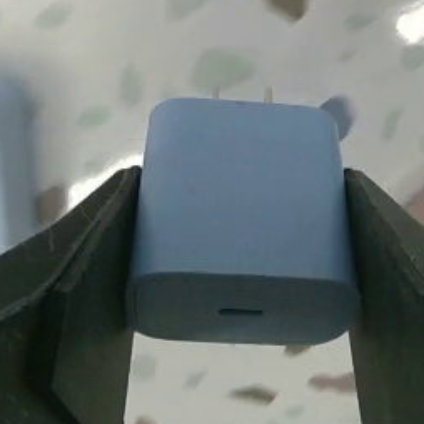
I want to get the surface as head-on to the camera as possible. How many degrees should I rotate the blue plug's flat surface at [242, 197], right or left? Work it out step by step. Normal (right, down, forward): (0.03, -0.51, -0.86)
Result: turn it 5 degrees left
